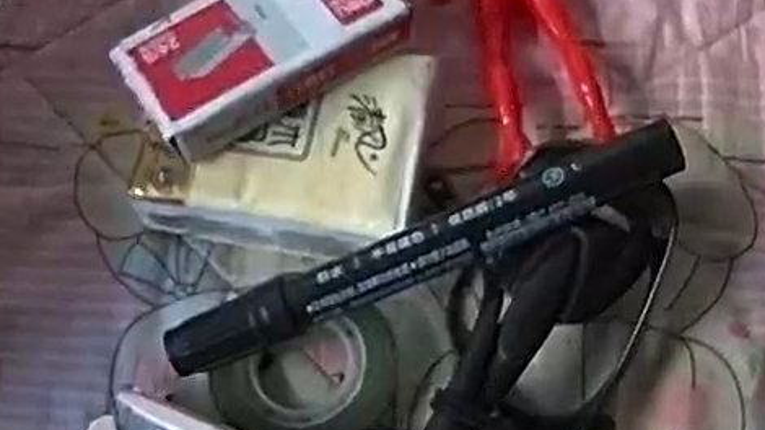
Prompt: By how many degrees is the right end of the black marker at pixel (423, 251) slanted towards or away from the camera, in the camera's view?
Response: 3° towards

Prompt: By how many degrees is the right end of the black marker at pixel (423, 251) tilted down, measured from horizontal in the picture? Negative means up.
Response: -23

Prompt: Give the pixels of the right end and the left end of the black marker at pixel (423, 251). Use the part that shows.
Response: (677, 140) and (166, 358)

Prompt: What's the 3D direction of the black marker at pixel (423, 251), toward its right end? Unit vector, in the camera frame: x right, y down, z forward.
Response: (0.92, -0.39, -0.07)

